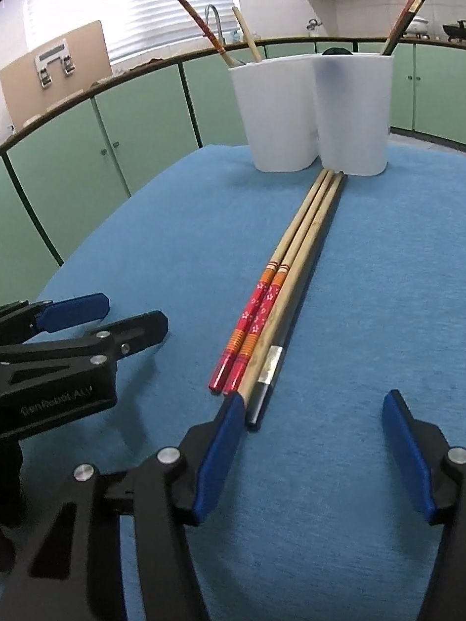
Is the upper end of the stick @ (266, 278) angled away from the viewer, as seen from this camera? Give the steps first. Ends: upper (327, 168); lower (212, 392)
Axis, lower to upper (right, down, forward): (0.40, -0.75, 0.53)
Result: yes
